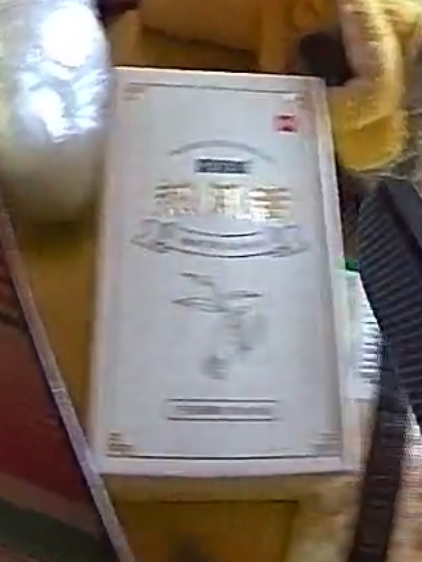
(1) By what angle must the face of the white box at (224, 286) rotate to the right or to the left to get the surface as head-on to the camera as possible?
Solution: turn it left by 9 degrees
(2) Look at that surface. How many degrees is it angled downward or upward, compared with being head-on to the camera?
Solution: up by 20 degrees
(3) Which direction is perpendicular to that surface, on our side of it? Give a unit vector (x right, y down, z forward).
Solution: (0.13, -0.35, -0.93)
